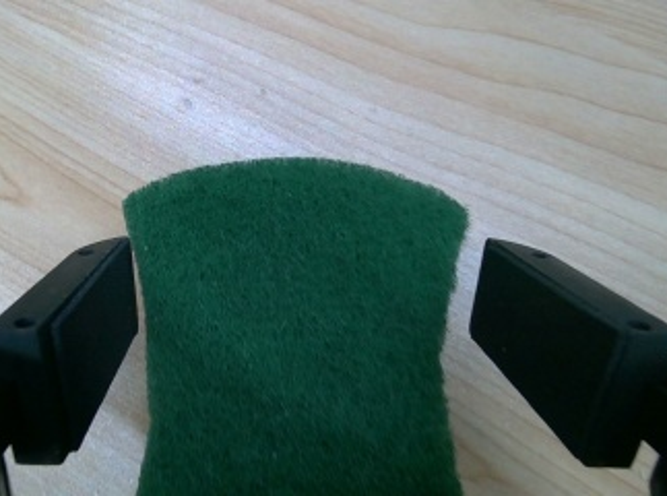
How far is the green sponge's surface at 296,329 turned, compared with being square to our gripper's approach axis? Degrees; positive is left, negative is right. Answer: -1
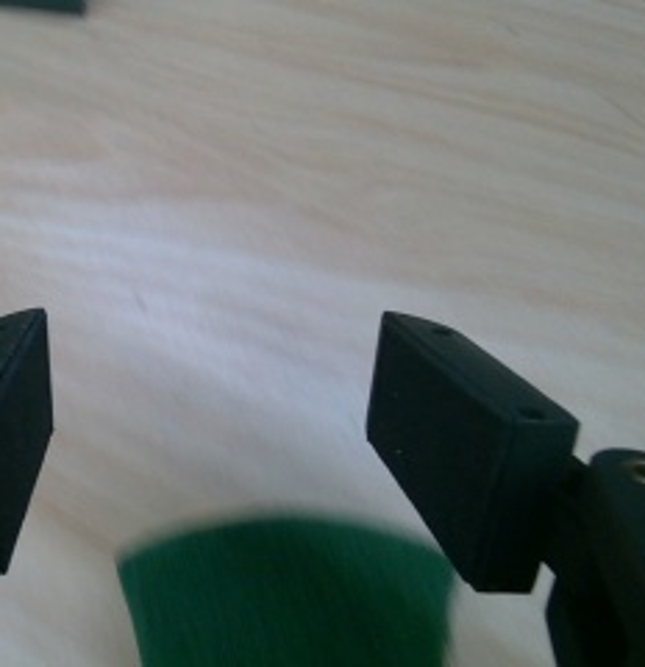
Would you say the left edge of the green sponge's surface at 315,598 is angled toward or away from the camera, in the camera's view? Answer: toward
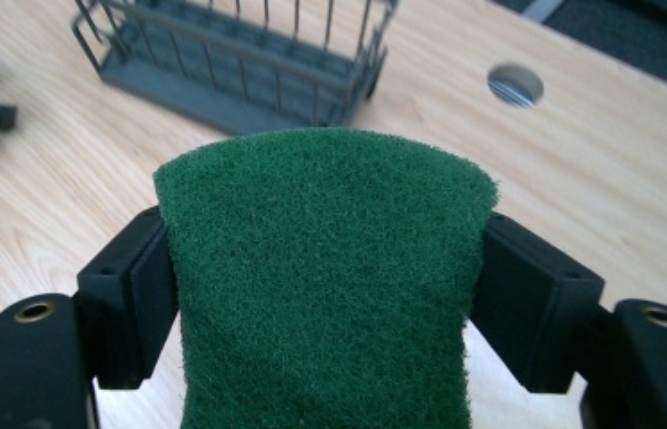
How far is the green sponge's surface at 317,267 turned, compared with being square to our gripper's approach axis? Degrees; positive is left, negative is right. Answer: 0
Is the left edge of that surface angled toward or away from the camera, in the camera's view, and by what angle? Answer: toward by 4°
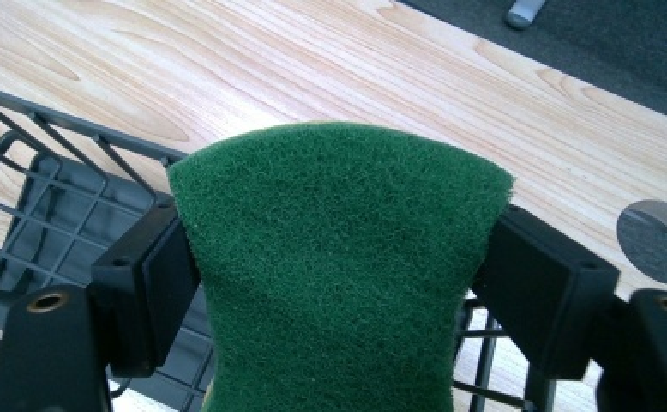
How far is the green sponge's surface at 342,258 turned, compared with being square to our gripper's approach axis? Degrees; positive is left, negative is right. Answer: 1
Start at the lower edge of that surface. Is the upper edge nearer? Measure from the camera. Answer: yep
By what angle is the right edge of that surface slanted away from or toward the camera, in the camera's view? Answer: away by 6°
